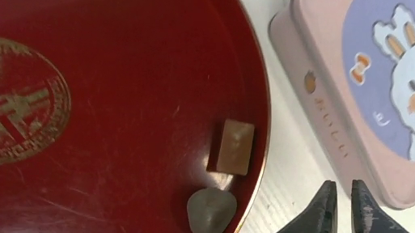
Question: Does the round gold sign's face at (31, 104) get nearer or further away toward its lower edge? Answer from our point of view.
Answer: Nearer.

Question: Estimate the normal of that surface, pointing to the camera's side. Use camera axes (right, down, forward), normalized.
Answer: (0.19, -0.16, -0.97)

